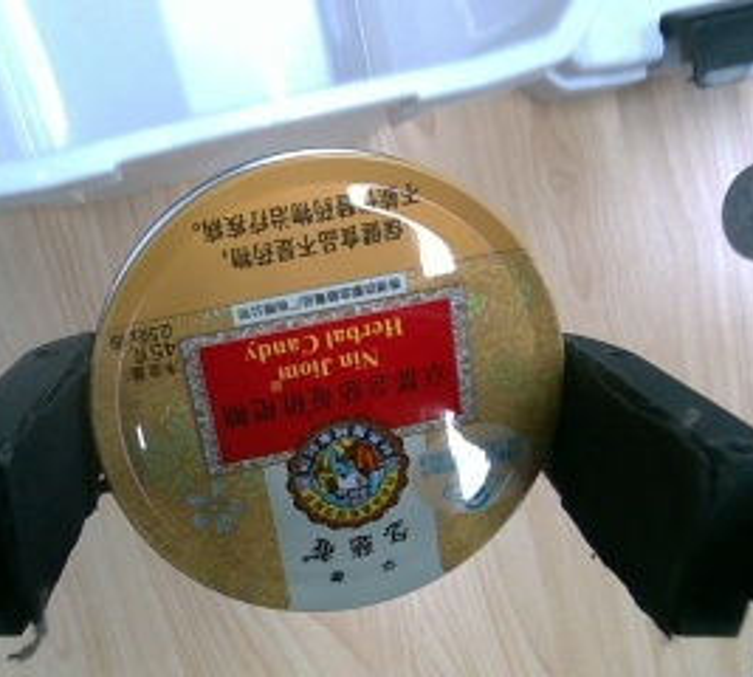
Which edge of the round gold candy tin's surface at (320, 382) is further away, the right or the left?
the right edge
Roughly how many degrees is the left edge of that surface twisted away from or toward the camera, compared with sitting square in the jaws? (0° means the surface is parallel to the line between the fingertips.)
toward the camera by 5°
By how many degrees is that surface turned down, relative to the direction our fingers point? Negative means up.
-6
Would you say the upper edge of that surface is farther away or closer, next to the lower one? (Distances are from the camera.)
closer
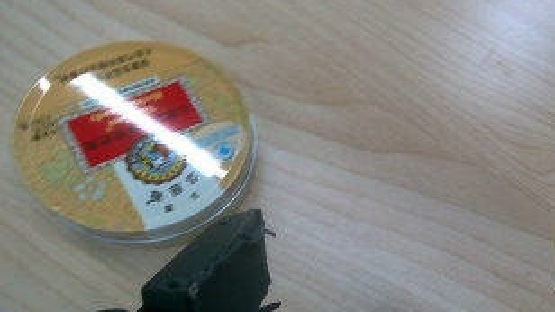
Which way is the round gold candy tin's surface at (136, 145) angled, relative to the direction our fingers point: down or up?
up
